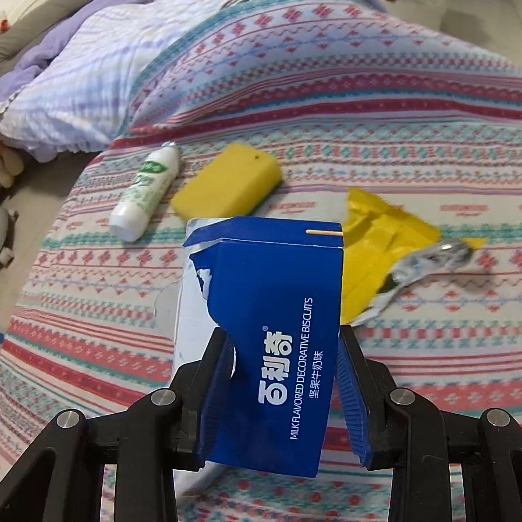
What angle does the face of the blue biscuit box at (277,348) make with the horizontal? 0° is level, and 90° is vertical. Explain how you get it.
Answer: Normal (right, down, forward): [-0.18, -0.15, -0.97]
Up: [-0.30, -0.49, -0.82]
Result: 22°
